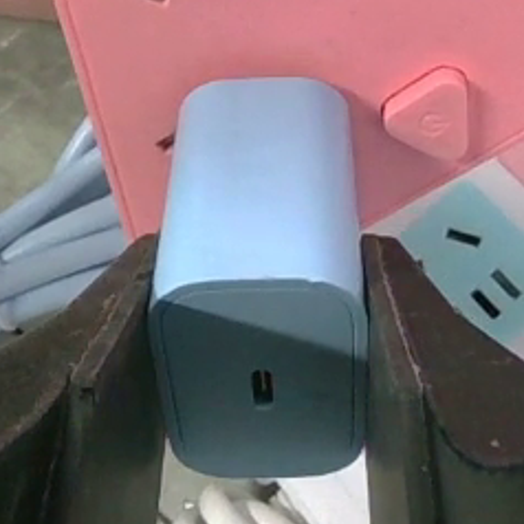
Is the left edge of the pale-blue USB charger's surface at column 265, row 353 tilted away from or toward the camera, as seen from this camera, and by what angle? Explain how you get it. Normal (right, down, forward): x=-0.05, y=0.62, z=-0.78
Result: away from the camera by 3°
